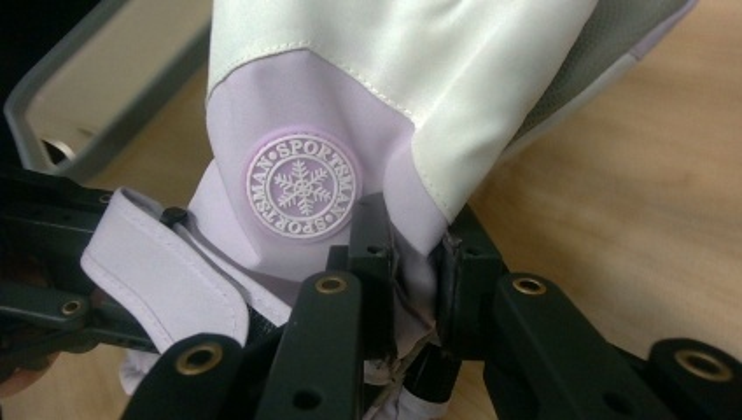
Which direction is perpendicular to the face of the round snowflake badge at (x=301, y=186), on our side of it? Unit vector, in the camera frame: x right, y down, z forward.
[0.03, 0.31, -0.95]

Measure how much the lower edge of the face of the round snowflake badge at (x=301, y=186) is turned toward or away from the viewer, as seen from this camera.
away by 15 deg

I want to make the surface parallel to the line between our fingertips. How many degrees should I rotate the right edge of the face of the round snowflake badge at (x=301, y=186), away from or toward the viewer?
turn it toward the viewer by 1 deg

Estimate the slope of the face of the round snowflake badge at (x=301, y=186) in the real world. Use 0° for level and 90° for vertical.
52 deg

